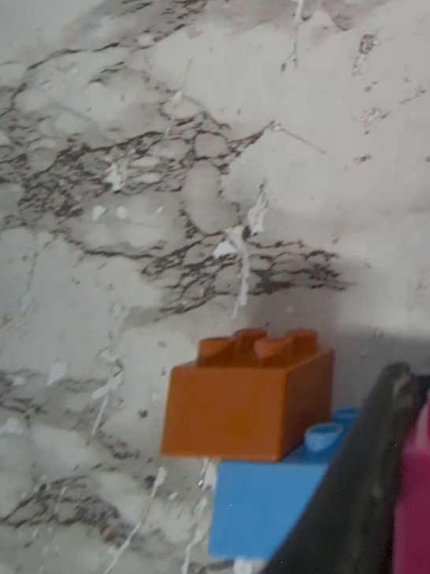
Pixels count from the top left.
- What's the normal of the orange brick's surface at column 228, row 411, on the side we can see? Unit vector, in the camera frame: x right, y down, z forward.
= [-0.52, 0.01, -0.86]
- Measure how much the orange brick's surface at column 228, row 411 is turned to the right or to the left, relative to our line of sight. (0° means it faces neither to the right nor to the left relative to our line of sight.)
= To the left by 29°
